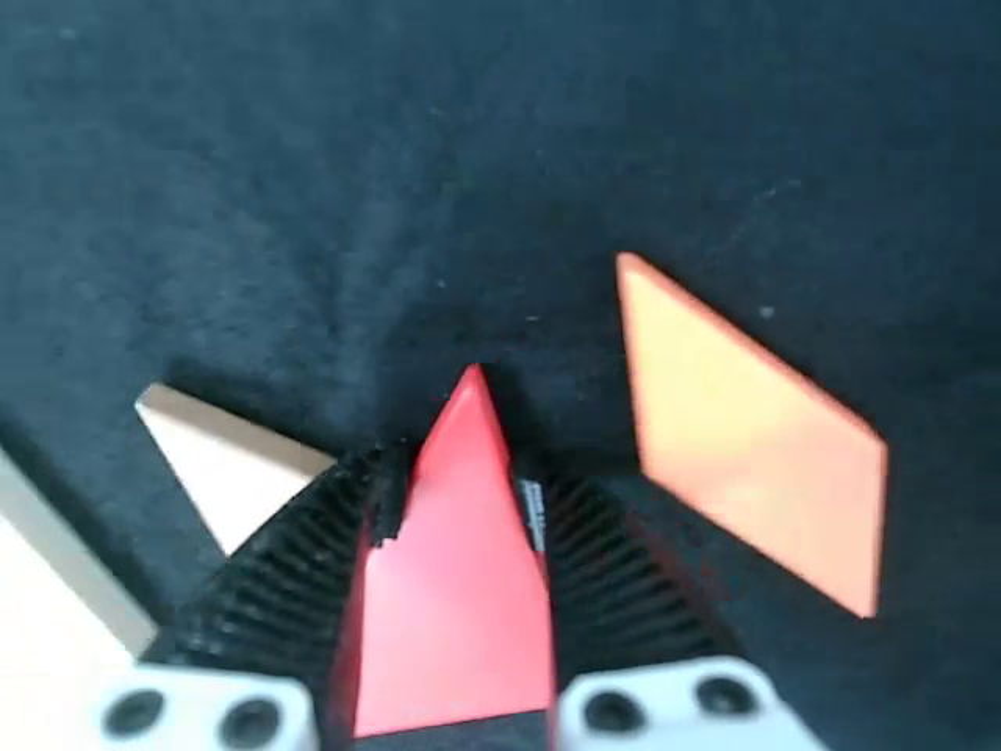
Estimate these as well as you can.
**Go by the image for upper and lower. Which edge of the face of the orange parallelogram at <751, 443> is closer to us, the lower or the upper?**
upper

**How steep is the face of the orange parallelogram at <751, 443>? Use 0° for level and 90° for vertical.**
2 degrees

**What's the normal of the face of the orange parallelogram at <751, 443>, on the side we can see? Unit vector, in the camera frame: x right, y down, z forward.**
[-0.08, 0.46, -0.88]

